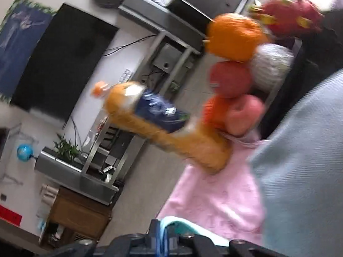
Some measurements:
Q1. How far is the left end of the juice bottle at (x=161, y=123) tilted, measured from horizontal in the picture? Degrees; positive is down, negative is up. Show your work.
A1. Ends: left (x=92, y=90); right (x=229, y=158)
Result: -27

